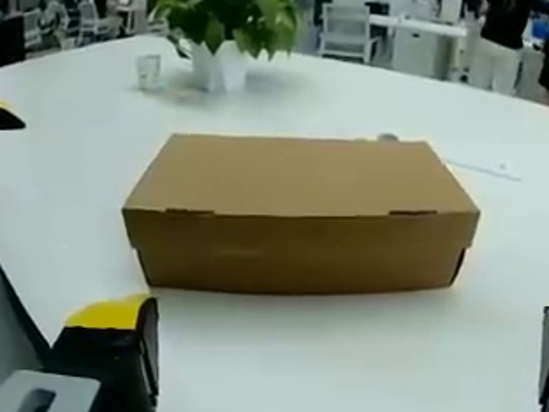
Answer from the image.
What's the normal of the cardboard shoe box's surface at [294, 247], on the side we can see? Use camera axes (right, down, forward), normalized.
[-0.05, 0.57, -0.82]
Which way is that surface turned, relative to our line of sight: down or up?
down
